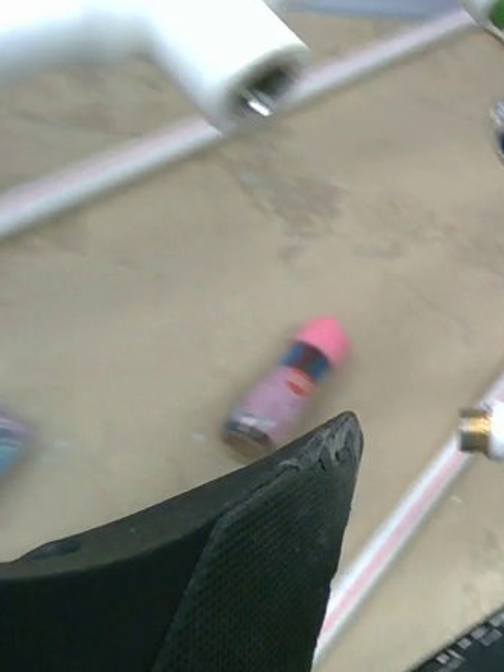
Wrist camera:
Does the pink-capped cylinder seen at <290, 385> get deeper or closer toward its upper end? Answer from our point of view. deeper
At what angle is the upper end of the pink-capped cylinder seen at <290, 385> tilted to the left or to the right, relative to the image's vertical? to the right by 34 degrees
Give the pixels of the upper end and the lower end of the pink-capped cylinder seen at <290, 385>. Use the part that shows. <335, 319> and <242, 454>
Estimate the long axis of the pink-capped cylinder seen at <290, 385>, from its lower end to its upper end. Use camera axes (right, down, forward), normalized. [0.50, -0.69, 0.53]
